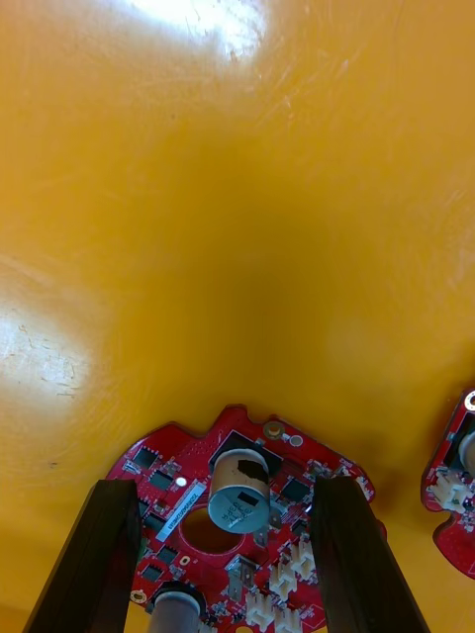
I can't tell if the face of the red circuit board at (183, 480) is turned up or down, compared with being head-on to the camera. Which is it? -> Down.
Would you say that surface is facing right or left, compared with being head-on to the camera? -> Left.
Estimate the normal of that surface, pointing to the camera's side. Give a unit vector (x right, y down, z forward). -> x=-0.08, y=0.32, z=-0.94
